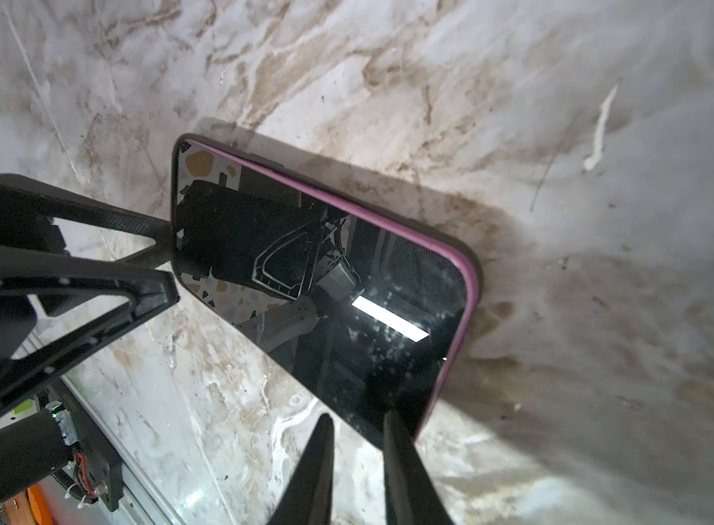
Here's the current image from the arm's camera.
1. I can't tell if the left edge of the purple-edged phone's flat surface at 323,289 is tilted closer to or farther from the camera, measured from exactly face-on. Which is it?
Farther from the camera
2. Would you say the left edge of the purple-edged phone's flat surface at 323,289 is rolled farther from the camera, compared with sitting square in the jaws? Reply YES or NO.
YES
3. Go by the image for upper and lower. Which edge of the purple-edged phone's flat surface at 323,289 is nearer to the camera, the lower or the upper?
The upper edge
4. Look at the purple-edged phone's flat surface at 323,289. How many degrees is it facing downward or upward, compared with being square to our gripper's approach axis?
15° upward
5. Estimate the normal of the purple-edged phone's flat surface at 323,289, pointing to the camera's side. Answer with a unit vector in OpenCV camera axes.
x=-0.53, y=0.18, z=-0.83
